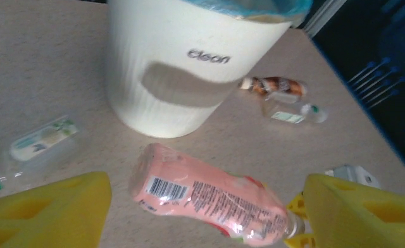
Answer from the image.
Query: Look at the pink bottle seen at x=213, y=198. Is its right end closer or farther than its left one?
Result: Farther.
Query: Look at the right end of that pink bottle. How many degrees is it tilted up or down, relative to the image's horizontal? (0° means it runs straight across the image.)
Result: Down by 21 deg.
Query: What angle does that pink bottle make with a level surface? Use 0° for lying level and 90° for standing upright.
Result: 8 deg.
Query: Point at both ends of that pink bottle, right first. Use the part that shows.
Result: x=302, y=232 and x=135, y=167
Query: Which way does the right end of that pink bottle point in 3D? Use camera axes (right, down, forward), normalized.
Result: x=0.85, y=0.41, z=0.32
